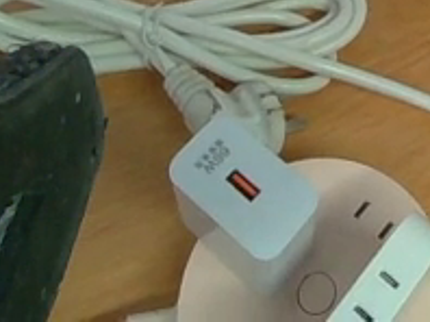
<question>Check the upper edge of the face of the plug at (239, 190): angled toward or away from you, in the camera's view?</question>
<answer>Away from me</answer>
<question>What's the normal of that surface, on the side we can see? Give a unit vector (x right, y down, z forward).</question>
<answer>x=-0.07, y=-0.34, z=-0.94</answer>
